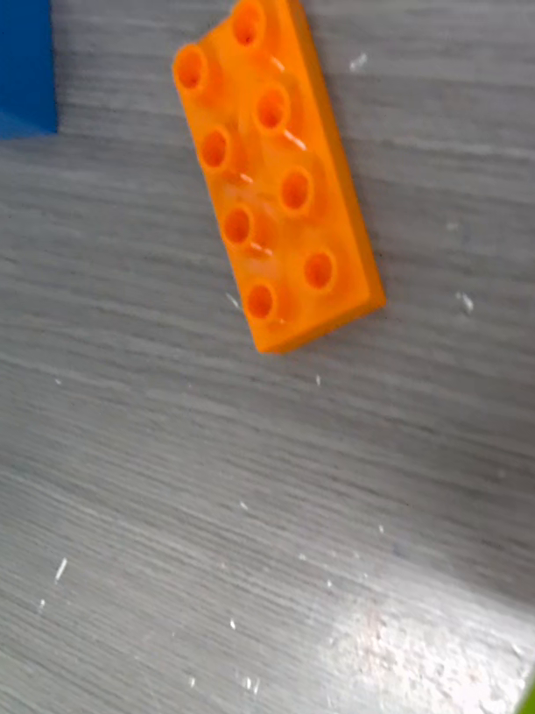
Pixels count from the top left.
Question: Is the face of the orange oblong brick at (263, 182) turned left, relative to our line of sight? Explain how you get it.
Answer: Normal (right, down, forward): [-0.61, 0.02, -0.79]
Result: Yes.

